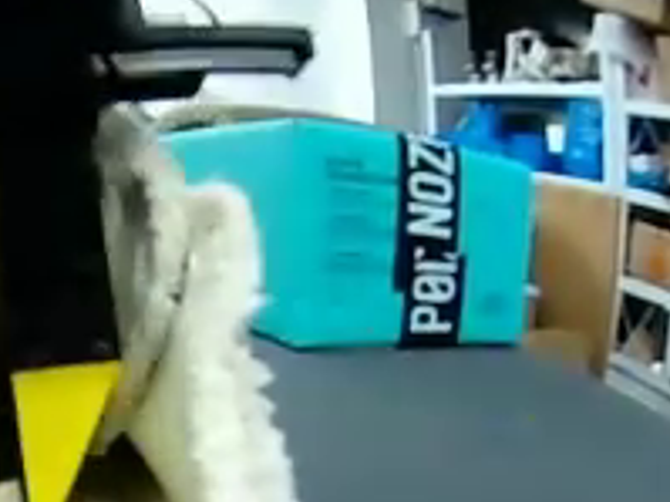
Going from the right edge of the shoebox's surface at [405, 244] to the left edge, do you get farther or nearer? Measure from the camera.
Nearer
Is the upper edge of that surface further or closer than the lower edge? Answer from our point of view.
Closer
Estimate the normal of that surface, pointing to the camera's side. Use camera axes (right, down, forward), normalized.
(0.57, 0.11, -0.81)
